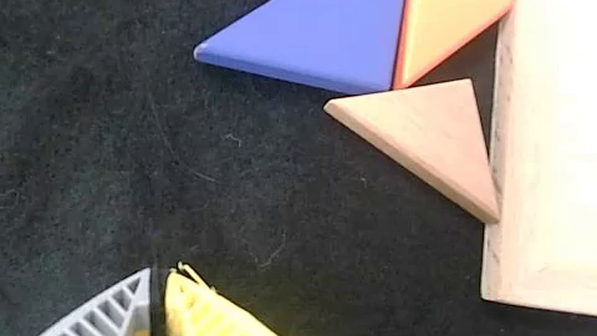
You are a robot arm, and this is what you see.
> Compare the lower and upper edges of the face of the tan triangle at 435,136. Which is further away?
Upper.
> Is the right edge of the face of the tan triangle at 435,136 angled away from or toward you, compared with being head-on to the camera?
Away.
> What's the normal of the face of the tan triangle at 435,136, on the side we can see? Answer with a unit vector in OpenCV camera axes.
[0.17, -0.14, -0.98]
